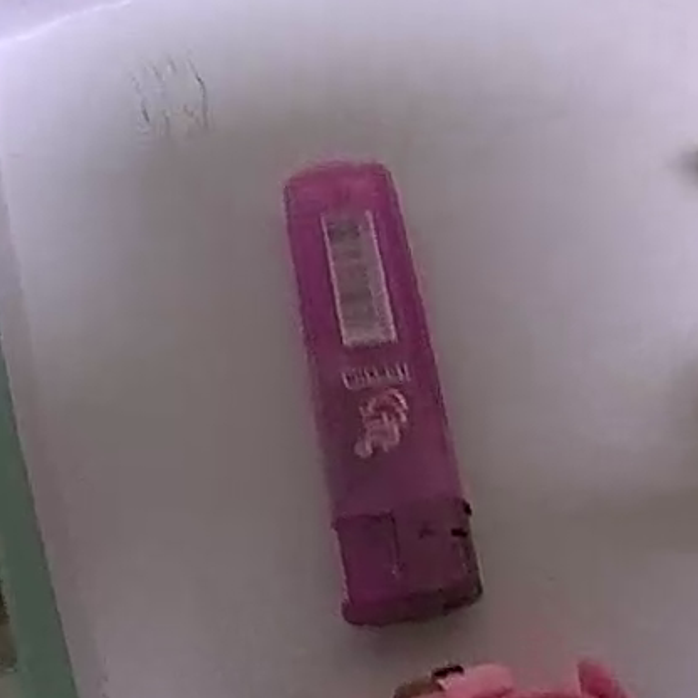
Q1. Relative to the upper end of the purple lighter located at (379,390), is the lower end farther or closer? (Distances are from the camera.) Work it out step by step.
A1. Ends: lower (418,622); upper (336,160)
Axis, upper to lower (right, down, forward): (0.14, 0.86, -0.49)
Result: Closer

